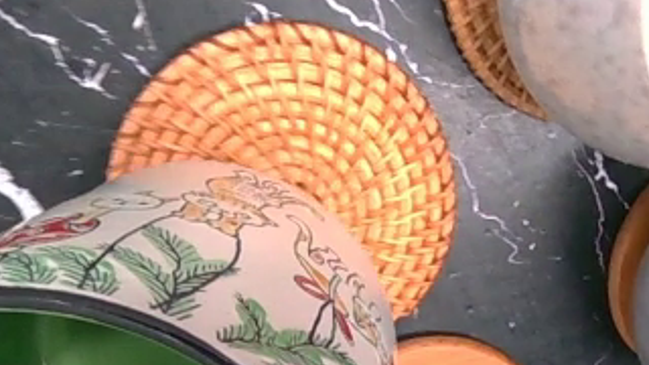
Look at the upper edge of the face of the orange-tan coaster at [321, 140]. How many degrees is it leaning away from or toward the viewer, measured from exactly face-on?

12° toward.

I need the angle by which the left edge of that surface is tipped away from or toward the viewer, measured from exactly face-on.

8° toward.

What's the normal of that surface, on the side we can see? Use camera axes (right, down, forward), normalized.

(0.14, 0.24, -0.96)

